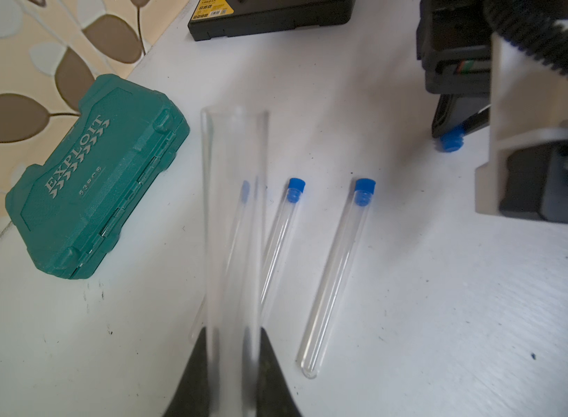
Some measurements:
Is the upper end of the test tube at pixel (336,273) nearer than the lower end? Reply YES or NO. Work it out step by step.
Ends: upper (366,178); lower (304,375)
Axis, lower to upper (right, down, forward): x=0.35, y=-0.89, z=0.28
Result: NO

